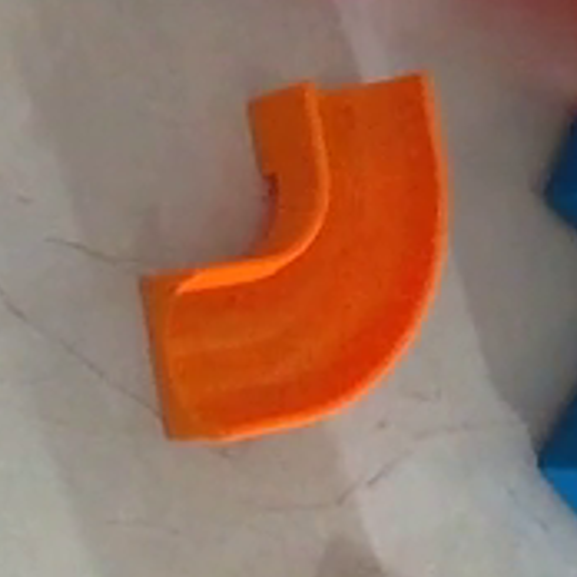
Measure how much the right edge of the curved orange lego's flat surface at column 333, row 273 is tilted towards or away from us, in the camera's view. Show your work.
Normal (right, down, forward): [0.41, -0.17, -0.90]
Result: Away from us by 26 deg.
